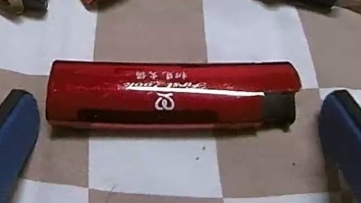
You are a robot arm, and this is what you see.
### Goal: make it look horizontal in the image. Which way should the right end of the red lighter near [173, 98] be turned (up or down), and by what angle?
Turn it up by 1 degree.

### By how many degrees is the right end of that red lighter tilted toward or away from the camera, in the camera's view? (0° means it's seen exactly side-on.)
Away by 5 degrees.

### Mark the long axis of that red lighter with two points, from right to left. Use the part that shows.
[300, 96] and [45, 91]

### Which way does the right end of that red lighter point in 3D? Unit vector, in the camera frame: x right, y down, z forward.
(1.00, 0.01, 0.10)

